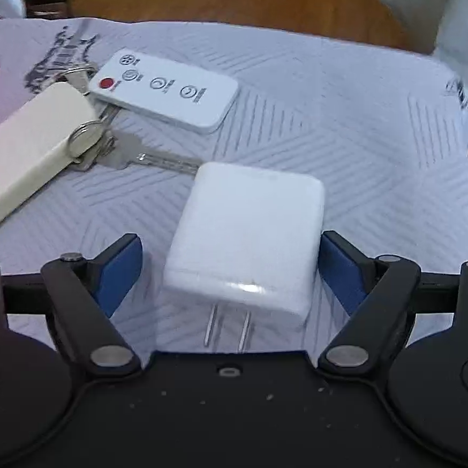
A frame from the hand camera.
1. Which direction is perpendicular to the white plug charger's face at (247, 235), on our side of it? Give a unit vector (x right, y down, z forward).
x=-0.09, y=-0.50, z=-0.86
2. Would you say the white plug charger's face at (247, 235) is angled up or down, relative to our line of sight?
up
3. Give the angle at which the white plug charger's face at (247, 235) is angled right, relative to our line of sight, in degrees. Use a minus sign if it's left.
-4
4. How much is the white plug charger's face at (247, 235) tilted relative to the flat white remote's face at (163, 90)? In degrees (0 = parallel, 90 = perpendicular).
7°
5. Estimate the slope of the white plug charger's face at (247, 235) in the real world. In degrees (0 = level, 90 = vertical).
4°
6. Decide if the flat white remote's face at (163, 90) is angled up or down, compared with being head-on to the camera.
up
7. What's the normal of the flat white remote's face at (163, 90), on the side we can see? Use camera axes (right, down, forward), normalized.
x=-0.03, y=-0.40, z=-0.92
